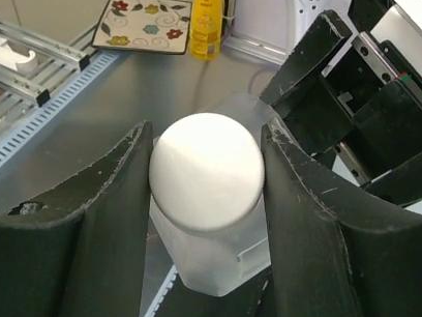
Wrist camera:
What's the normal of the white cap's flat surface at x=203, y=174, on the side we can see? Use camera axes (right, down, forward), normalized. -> (0.00, -0.36, -0.93)
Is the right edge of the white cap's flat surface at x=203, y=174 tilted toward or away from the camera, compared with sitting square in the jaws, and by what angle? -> 1 degree away from the camera
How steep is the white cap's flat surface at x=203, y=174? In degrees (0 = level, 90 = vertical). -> 14 degrees
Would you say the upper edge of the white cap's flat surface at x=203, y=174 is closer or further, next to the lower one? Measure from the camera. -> Further
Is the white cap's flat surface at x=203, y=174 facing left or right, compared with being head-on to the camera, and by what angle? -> 1 degree left
